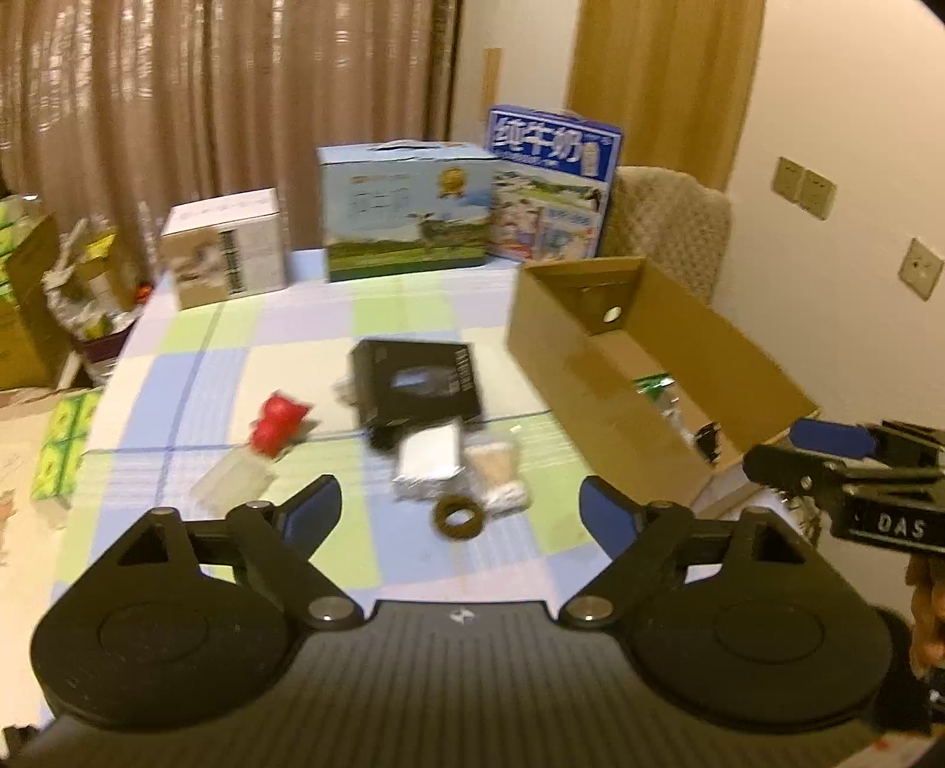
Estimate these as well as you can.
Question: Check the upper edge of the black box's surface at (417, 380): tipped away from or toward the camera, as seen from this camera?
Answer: Away from the camera.

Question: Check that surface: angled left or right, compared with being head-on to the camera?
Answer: Right.

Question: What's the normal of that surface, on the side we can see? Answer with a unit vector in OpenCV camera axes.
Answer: x=0.57, y=-0.31, z=-0.76

